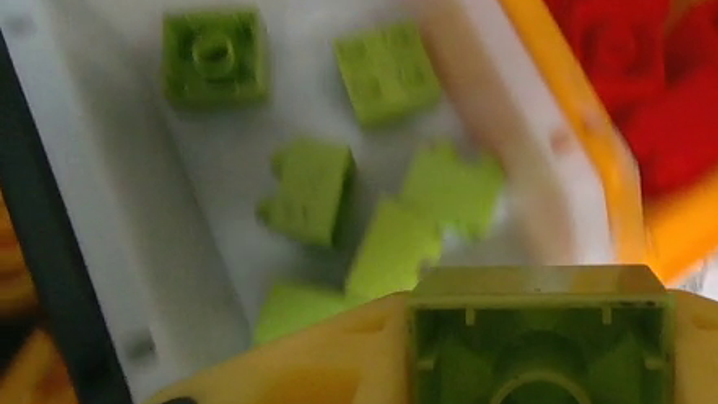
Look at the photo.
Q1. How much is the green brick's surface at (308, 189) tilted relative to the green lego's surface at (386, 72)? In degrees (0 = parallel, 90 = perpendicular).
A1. 5°

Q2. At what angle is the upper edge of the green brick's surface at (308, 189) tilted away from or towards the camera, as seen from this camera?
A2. 10° away

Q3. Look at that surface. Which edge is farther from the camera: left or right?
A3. left

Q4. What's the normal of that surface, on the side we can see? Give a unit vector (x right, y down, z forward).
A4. (-0.11, -0.16, -0.98)

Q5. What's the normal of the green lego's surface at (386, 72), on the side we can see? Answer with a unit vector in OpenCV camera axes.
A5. (-0.06, -0.23, -0.97)

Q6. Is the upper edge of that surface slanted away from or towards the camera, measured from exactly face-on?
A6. away

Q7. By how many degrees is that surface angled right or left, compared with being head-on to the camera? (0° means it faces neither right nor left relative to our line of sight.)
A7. 1° left

